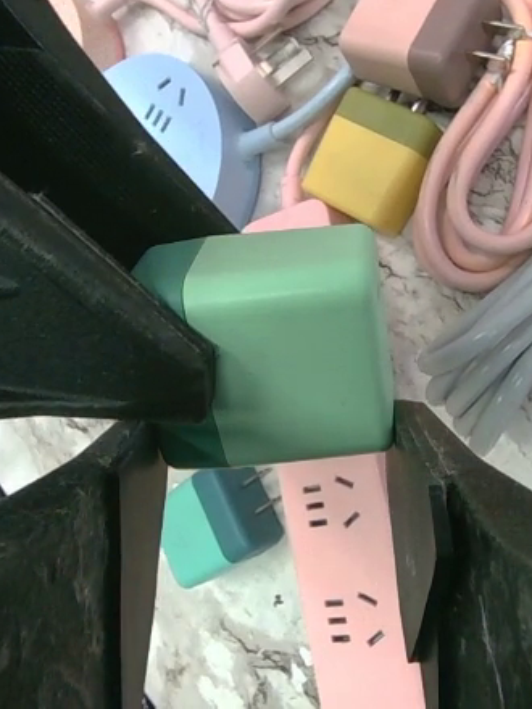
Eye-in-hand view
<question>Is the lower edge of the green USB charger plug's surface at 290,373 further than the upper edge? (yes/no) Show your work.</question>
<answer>Normal (right, down, forward): [-0.07, 0.52, -0.85]
Result: yes</answer>
